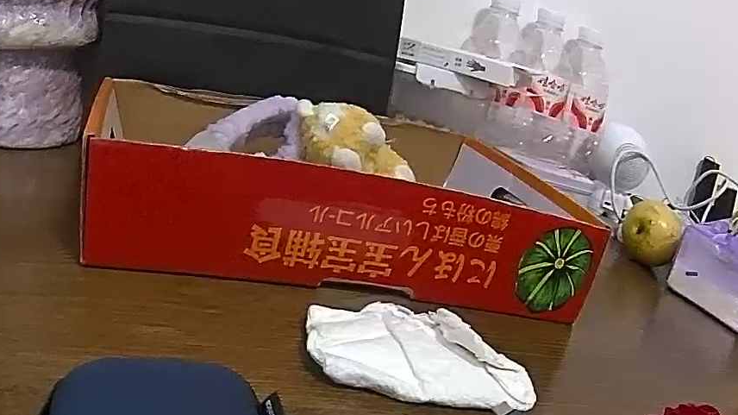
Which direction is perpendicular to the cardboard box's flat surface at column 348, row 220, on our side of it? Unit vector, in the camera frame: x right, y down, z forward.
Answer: (0.30, 0.37, -0.88)
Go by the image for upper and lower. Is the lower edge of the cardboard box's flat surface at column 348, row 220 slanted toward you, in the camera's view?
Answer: no
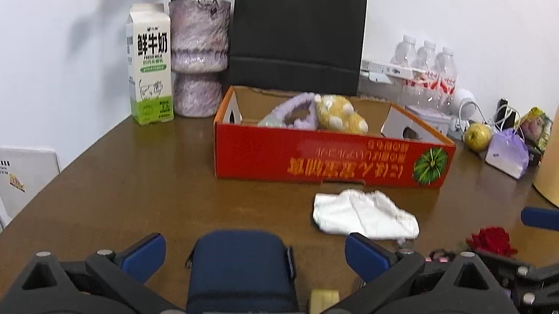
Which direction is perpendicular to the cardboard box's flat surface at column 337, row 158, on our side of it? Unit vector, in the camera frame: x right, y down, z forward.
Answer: (0.07, 0.46, -0.88)
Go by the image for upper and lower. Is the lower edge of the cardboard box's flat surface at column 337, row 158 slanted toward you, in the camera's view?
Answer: no
